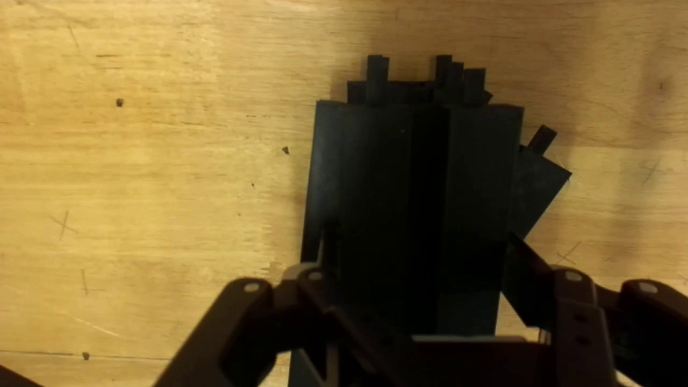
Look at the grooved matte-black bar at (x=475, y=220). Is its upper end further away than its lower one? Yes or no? No
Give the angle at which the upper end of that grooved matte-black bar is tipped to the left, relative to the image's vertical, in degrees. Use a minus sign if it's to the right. -6
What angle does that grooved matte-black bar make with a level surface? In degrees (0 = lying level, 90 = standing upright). 0°
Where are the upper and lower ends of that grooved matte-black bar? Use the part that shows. (x=488, y=104) and (x=462, y=338)
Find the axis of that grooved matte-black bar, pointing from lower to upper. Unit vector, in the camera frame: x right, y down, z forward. (0.01, -0.96, -0.28)
